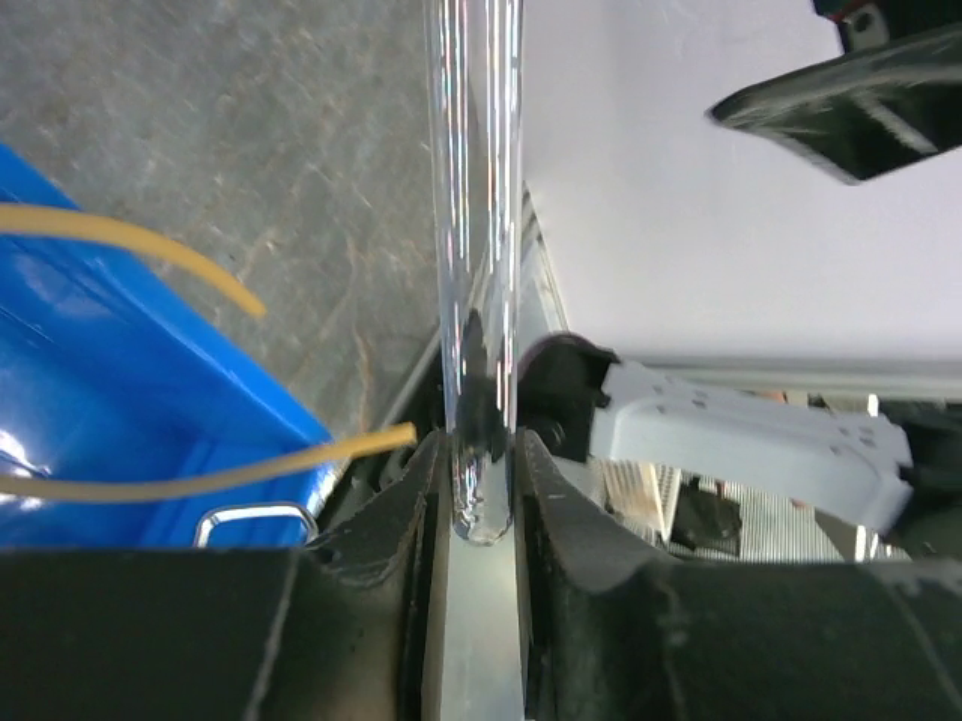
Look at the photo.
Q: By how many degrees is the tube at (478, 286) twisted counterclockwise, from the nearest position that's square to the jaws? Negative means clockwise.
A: 0
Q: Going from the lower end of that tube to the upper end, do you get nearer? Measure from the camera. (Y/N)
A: Y
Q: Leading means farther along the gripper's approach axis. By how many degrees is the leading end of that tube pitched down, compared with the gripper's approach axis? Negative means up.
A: -70
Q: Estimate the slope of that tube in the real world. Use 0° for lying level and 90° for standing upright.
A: 12 deg
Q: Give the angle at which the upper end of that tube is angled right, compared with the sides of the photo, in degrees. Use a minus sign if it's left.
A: -1
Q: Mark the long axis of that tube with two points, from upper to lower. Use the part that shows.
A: (475, 0) and (482, 544)
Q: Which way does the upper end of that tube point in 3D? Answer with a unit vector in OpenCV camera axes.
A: (-0.01, -0.87, -0.50)
